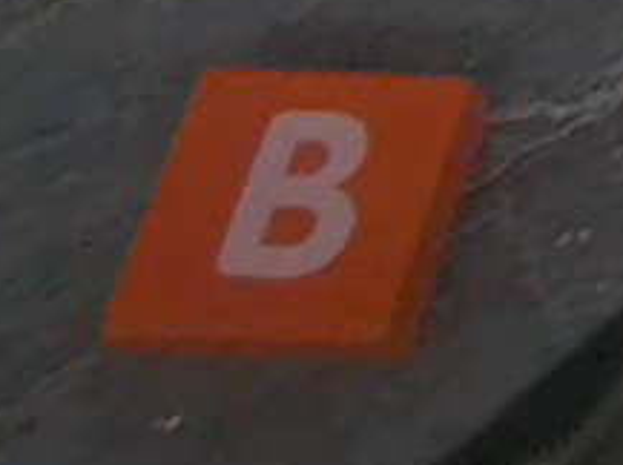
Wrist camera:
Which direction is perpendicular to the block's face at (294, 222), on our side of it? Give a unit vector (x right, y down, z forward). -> (-0.20, -0.19, -0.96)
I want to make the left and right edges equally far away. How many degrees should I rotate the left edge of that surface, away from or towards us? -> Turn it 12° towards us.
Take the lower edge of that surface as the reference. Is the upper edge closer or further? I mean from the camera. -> Further.
